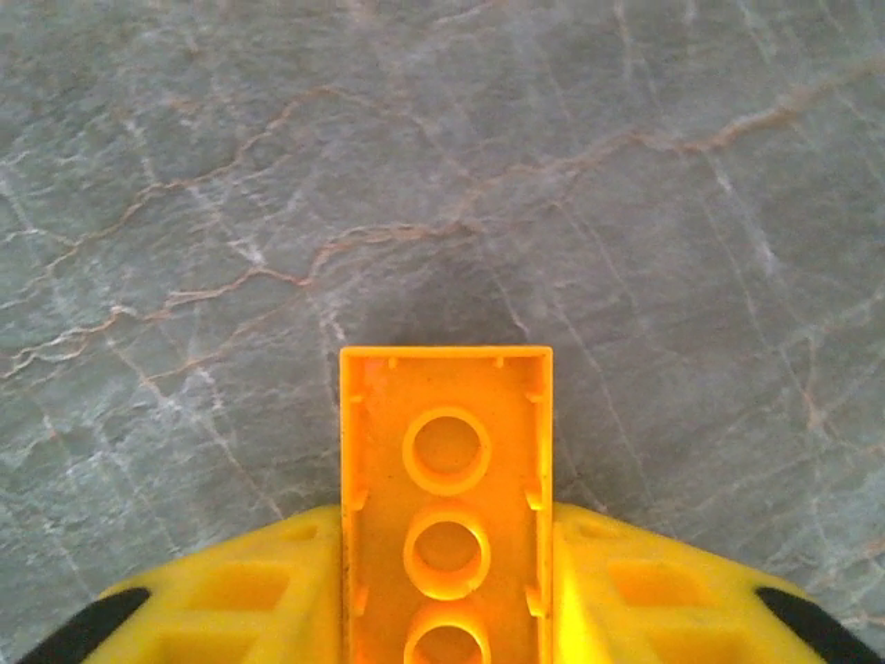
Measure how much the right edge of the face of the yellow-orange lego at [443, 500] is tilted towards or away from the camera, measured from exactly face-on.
1° away
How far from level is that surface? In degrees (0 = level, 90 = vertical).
1°
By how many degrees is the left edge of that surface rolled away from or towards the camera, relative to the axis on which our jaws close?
2° towards
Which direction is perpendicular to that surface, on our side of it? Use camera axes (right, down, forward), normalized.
x=0.02, y=0.00, z=-1.00
